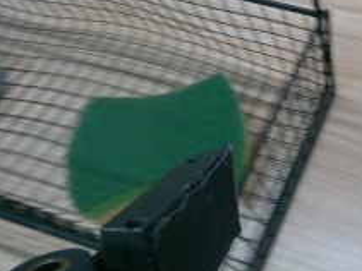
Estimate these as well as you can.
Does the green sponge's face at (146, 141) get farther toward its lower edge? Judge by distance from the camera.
no
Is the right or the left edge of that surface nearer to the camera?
right
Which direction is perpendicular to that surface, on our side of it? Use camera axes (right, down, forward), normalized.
[-0.39, -0.50, -0.77]
